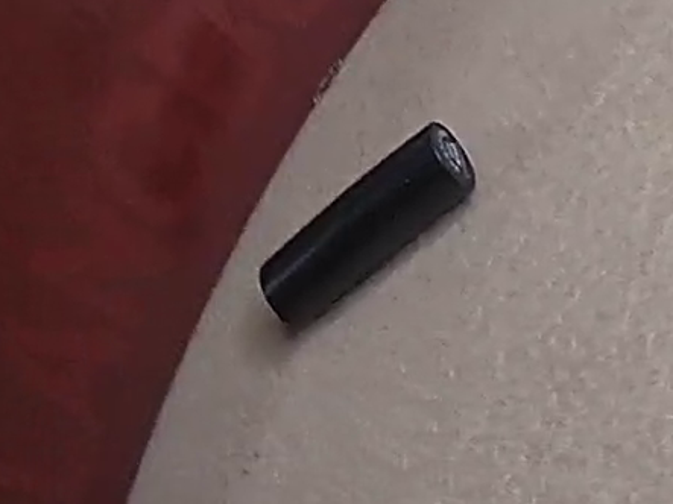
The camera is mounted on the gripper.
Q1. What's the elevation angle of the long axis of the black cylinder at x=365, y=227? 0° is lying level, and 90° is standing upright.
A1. 1°.

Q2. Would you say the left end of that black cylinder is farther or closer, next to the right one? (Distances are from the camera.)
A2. Farther.

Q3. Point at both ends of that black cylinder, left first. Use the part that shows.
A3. x=272, y=310 and x=462, y=148

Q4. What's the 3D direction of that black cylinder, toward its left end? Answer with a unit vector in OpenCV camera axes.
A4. x=-0.70, y=0.55, z=0.46

